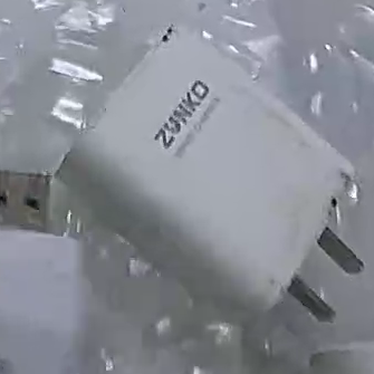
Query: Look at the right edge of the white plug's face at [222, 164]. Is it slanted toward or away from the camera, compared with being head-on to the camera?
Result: Away
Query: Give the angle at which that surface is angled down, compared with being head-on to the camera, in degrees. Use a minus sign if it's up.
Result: -19
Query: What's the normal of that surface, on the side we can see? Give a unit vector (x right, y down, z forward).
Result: (0.33, -0.27, -0.90)
